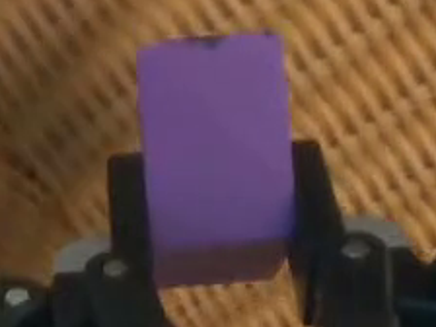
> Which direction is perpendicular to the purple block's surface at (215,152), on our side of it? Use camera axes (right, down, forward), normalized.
[0.14, -0.21, -0.97]
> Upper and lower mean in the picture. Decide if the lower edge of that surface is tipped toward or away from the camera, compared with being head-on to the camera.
Toward.
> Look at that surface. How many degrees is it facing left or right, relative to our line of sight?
Right by 8 degrees.
